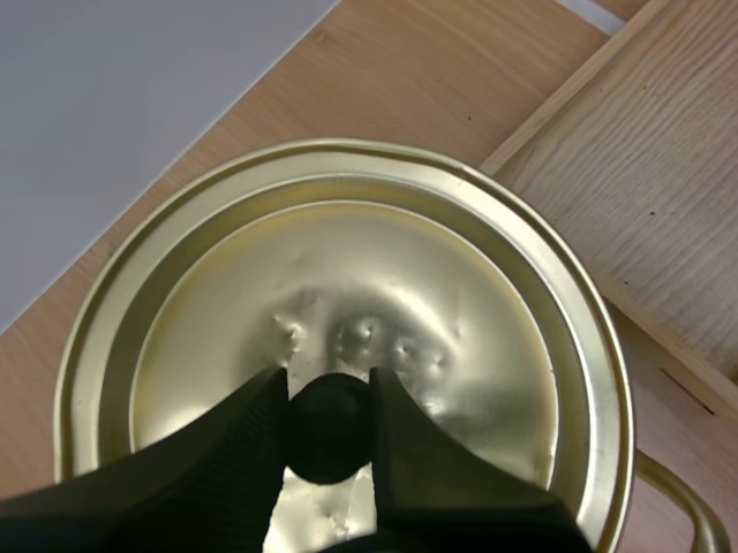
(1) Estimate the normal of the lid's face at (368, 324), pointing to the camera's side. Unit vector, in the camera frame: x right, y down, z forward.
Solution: x=-0.06, y=-0.04, z=-1.00
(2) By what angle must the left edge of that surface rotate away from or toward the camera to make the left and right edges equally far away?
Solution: Turn it 3° toward the camera
